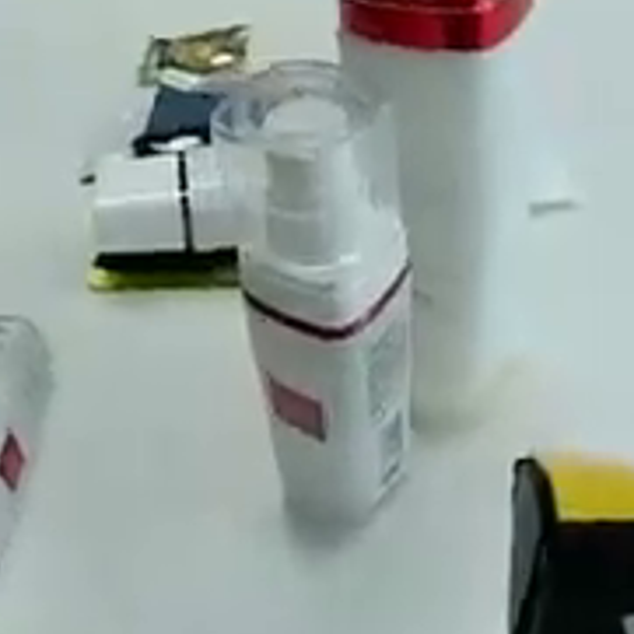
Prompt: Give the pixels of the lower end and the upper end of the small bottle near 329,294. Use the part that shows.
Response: 340,527 and 303,61

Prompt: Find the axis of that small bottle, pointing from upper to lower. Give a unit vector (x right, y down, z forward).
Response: [0.08, 0.77, 0.63]

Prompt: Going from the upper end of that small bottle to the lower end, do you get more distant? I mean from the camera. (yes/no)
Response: Yes

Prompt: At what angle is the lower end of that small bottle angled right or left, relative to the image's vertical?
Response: Right by 5°

